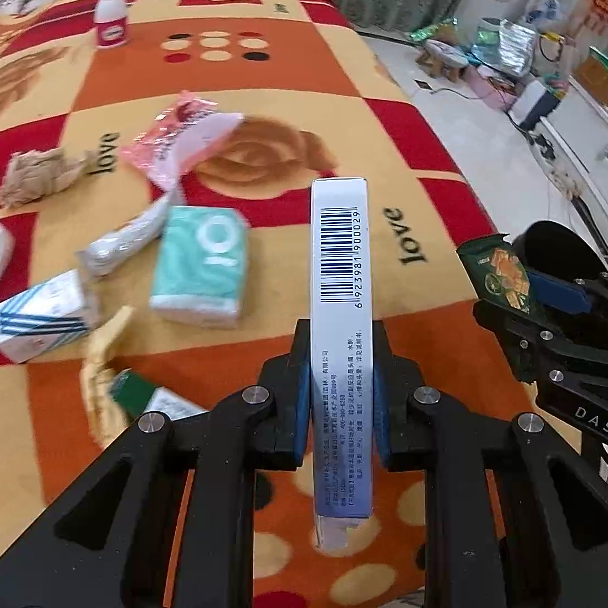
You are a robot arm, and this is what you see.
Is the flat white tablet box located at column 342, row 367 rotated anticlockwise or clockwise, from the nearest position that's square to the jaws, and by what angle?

anticlockwise by 1 deg

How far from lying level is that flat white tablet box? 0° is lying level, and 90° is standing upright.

16 deg

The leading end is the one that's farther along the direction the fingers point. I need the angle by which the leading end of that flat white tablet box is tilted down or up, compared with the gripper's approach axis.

up by 58 deg

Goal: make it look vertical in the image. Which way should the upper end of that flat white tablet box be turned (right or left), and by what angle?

turn it right by 1 deg

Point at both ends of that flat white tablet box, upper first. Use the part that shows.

column 338, row 178 and column 345, row 552

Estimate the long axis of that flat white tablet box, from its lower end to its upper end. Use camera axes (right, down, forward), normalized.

(0.01, -0.99, 0.13)

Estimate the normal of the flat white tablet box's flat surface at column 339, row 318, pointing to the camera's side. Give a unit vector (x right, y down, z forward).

(-0.12, -0.14, -0.98)

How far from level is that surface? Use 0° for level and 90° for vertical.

23 deg

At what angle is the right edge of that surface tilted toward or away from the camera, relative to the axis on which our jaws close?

toward by 2 deg

